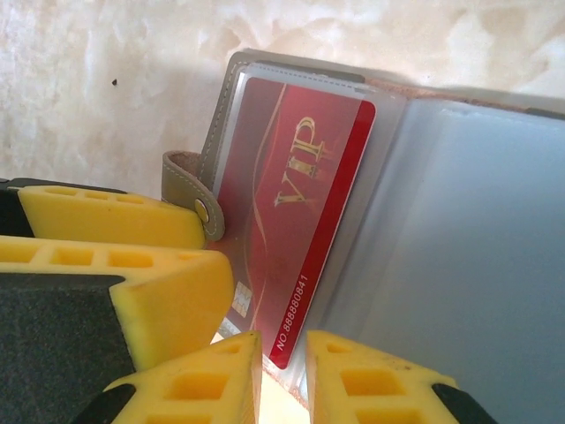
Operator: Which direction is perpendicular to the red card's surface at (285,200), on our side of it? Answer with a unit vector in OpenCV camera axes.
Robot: (-0.61, -0.03, -0.79)
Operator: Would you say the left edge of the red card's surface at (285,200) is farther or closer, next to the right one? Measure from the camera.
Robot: farther
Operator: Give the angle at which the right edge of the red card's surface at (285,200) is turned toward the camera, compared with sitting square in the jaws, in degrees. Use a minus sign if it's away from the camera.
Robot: 38
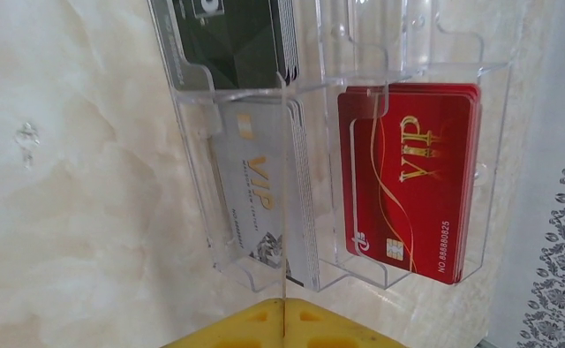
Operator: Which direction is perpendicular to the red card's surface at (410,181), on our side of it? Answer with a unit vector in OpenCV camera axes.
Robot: (-0.58, 0.41, -0.71)
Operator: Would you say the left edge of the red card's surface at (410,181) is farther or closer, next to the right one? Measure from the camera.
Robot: farther
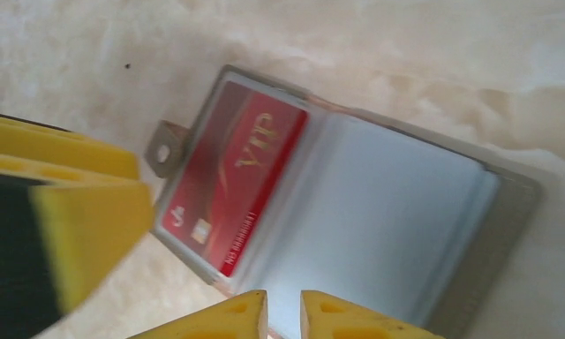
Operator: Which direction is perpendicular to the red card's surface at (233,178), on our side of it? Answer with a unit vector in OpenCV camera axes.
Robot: (-0.49, -0.20, -0.85)
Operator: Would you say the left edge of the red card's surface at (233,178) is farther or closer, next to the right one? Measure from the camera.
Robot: farther
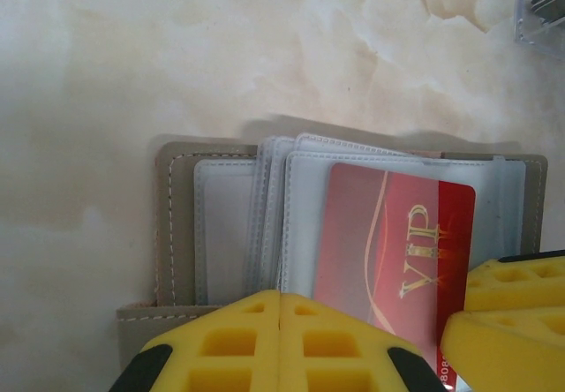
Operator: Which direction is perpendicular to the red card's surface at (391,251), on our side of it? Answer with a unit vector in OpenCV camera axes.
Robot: (0.31, 0.05, -0.95)
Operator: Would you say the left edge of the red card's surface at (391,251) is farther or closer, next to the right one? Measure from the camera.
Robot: closer
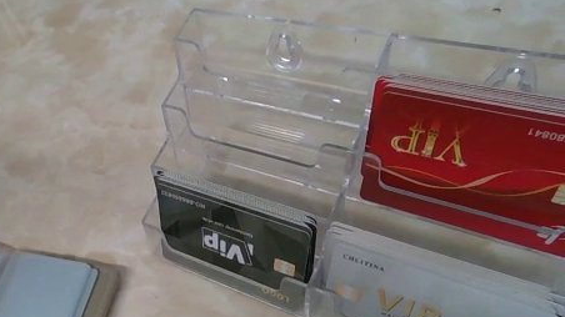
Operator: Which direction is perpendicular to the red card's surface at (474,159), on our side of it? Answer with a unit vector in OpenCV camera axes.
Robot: (-0.41, 0.45, -0.79)
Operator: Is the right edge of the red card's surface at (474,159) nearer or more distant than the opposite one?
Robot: nearer
